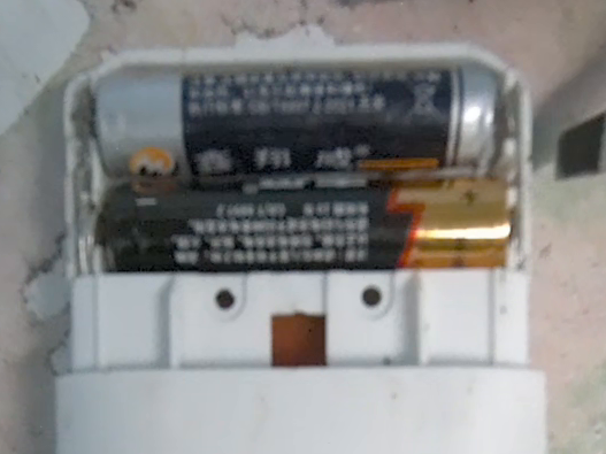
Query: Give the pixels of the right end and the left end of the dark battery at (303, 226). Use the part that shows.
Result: (512, 222) and (95, 232)
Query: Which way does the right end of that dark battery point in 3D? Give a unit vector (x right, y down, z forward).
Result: (1.00, -0.02, -0.01)
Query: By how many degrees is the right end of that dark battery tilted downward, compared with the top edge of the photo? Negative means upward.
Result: -1
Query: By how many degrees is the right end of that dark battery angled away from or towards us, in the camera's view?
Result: Towards by 1°
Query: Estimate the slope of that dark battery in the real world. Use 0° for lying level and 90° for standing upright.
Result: 4°
